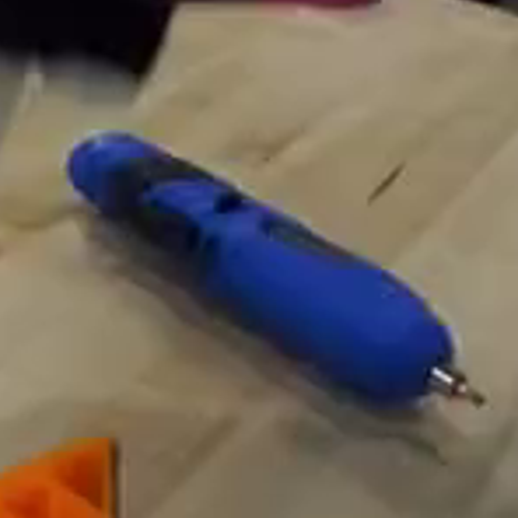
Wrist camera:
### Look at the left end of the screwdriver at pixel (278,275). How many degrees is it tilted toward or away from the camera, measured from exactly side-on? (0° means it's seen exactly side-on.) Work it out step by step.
Ends: left (74,149); right (484,404)
Axis, right to left (right, down, forward): (-0.70, -0.44, 0.56)
Result: Away by 34 degrees.

